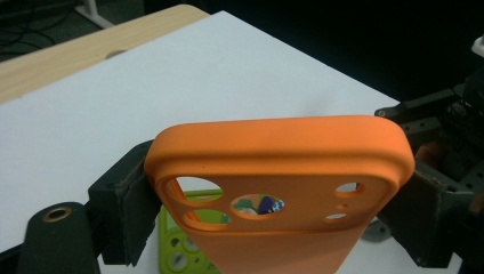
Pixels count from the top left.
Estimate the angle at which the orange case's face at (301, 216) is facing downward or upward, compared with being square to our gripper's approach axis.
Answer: Down by 30 degrees
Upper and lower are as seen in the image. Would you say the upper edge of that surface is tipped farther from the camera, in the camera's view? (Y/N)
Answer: N
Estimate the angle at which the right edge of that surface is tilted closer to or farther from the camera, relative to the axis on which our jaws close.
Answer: Closer by 2 degrees
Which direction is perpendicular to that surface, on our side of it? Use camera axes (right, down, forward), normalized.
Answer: (-0.03, 0.74, -0.67)
